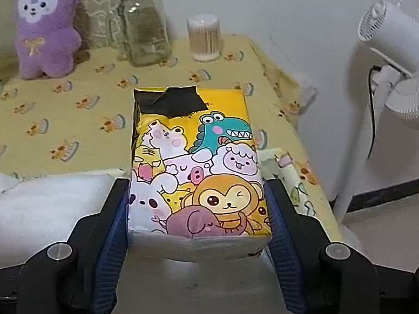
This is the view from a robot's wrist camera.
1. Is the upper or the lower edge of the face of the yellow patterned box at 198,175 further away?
upper
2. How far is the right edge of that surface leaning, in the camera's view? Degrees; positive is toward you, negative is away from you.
0
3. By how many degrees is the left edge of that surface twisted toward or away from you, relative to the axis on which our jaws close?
0 deg
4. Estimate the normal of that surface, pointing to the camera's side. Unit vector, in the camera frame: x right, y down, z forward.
(0.03, -0.59, -0.81)
